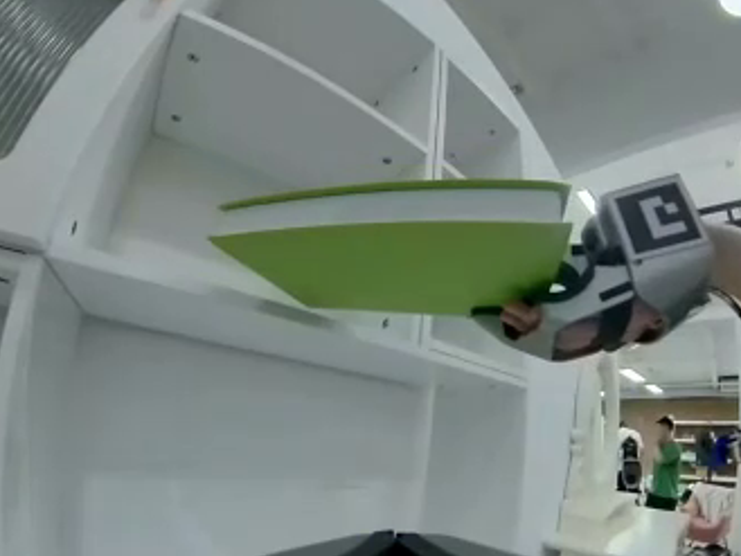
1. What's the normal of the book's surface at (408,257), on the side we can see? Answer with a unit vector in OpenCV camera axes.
x=-0.18, y=0.90, z=-0.39
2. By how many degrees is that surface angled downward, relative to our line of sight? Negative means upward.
62
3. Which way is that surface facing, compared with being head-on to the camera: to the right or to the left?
left
